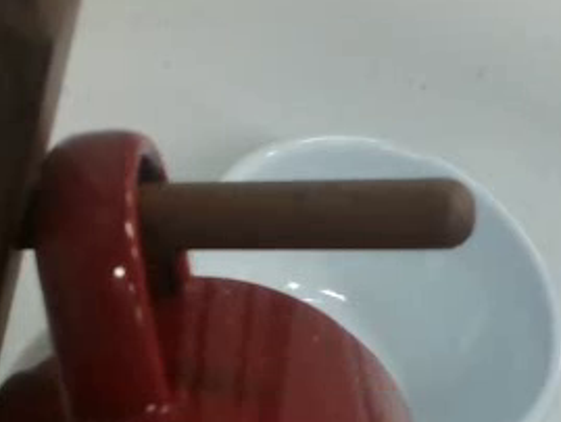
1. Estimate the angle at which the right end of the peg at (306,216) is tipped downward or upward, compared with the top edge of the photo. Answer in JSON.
{"direction": "up", "degrees": 2}
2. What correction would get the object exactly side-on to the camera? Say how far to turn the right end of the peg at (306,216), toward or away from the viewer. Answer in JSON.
{"turn": "away", "degrees": 14}
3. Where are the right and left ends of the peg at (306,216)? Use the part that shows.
(474,211) and (140,221)
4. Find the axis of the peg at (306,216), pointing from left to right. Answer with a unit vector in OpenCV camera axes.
(0.97, -0.03, -0.26)
